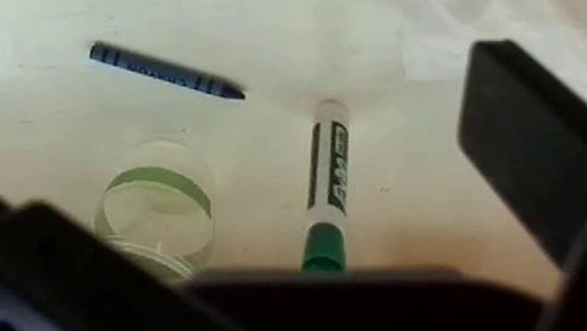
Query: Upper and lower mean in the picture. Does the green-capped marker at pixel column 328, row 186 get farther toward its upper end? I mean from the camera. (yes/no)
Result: Yes
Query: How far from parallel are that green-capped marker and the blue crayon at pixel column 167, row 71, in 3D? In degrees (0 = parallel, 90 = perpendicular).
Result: 88°
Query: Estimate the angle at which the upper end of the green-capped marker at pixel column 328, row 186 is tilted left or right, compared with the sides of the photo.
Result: 4° right
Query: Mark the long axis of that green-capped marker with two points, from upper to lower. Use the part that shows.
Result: column 333, row 101 and column 322, row 275
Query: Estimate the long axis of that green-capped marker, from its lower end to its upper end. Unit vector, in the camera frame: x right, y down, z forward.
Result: x=0.09, y=-0.61, z=0.79
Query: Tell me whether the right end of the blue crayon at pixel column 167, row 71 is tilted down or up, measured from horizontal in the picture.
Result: Down
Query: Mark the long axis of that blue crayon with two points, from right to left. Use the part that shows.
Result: column 246, row 95 and column 90, row 49
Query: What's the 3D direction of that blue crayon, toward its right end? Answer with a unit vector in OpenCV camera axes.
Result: x=0.95, y=0.27, z=0.14
